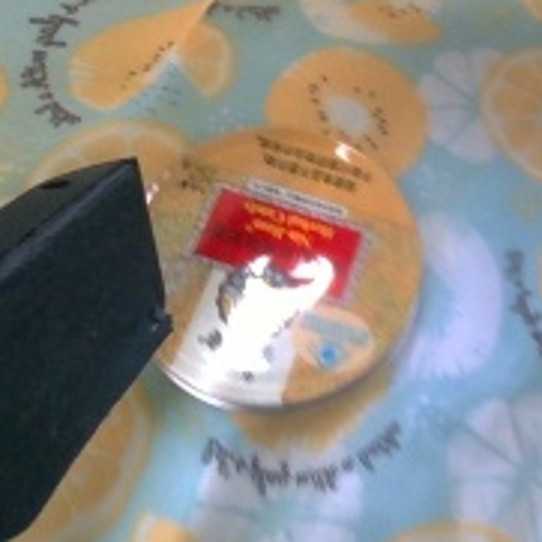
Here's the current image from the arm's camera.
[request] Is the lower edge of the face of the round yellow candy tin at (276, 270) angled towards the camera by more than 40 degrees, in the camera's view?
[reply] No.
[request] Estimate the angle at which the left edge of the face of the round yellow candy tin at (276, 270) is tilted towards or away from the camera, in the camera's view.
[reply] 3 degrees away from the camera.
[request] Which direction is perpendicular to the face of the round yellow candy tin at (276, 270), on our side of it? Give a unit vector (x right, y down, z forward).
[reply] [-0.05, -0.32, -0.94]
